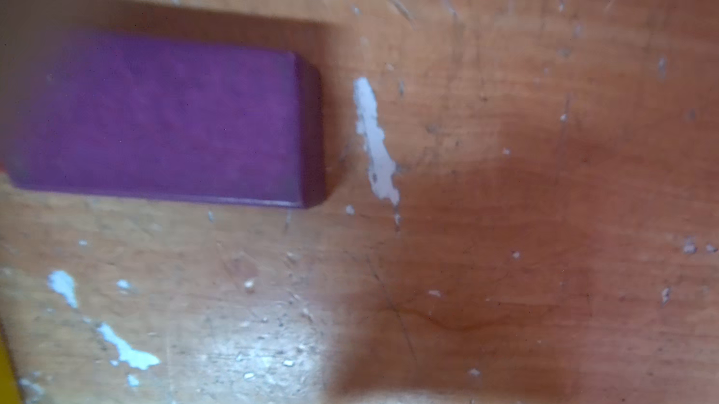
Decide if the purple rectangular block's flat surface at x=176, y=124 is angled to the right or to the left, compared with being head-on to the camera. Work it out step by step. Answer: Normal (right, down, forward): x=-0.20, y=0.08, z=-0.98
Result: Left
